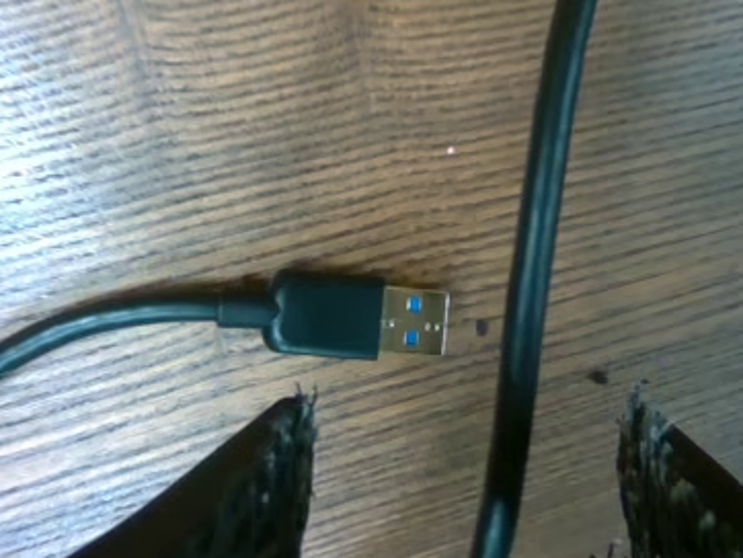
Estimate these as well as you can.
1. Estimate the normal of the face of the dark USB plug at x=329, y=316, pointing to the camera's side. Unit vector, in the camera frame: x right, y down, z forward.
x=0.07, y=0.24, z=-0.97
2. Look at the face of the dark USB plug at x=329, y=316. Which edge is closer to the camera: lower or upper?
the upper edge
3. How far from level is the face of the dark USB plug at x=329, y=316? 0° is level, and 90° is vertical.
3 deg
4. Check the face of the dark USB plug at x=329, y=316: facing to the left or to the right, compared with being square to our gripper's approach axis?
to the right
